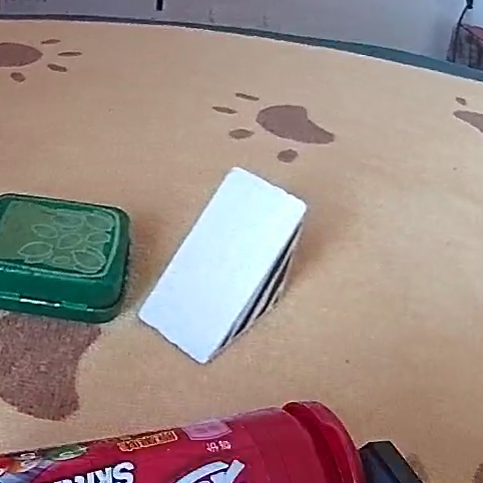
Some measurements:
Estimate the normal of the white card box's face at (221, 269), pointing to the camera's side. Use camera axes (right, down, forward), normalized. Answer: (-0.27, -0.28, -0.92)
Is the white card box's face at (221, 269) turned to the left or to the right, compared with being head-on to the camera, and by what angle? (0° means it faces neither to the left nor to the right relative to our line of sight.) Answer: To the left by 18°.
